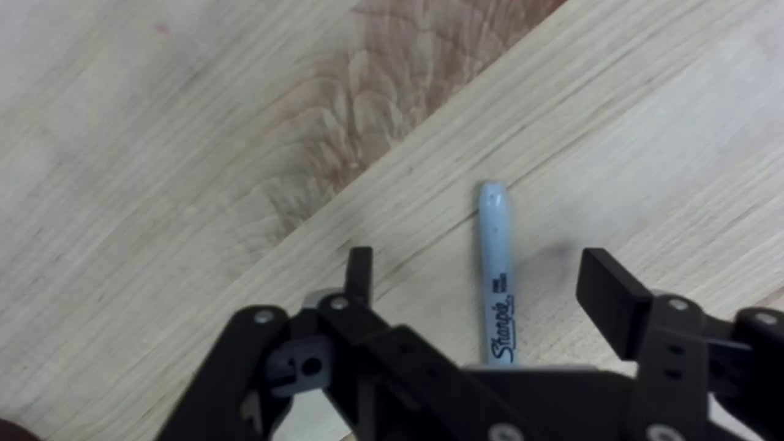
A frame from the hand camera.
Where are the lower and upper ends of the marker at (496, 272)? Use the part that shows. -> (500, 368) and (493, 180)
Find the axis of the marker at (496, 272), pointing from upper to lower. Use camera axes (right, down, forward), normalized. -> x=0.11, y=0.94, z=0.33
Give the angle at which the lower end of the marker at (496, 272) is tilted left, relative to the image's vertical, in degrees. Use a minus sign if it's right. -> -2
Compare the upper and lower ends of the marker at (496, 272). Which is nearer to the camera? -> upper
